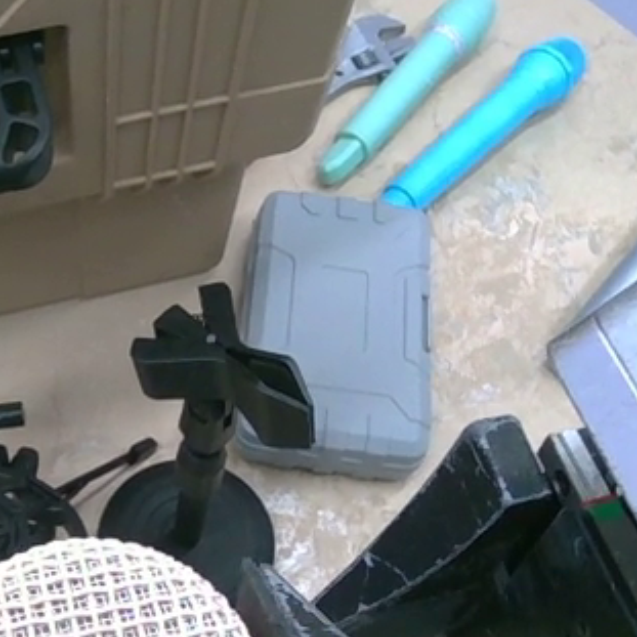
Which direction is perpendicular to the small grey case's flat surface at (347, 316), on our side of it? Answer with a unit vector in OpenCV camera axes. (0.18, -0.55, -0.82)
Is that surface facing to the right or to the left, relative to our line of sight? right
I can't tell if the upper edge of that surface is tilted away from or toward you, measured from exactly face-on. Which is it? away
